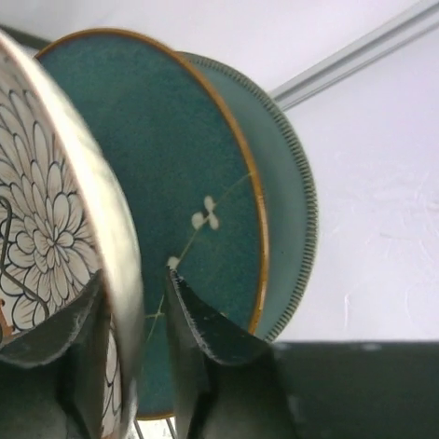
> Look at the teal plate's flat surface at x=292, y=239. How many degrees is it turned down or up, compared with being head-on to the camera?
Down by 5°
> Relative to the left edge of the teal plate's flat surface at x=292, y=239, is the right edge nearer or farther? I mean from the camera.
Nearer
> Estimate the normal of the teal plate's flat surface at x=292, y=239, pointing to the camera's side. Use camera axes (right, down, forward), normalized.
(-0.38, 0.03, -0.92)
